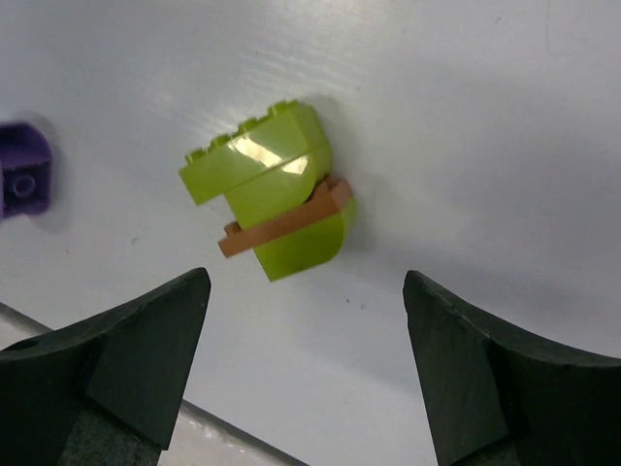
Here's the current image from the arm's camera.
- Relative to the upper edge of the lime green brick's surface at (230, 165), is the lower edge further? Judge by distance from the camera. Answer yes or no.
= Yes
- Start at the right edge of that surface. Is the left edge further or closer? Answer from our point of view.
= Further
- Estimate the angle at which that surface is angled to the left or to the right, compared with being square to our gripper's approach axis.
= 16 deg left
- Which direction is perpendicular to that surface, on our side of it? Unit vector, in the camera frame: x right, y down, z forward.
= [-0.27, 0.34, -0.90]
